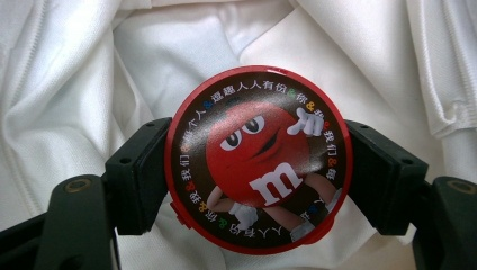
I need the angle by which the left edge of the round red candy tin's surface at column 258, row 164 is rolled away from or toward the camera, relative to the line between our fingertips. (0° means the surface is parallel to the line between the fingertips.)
0 degrees
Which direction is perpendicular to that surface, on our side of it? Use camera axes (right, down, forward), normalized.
[0.00, -0.08, -1.00]
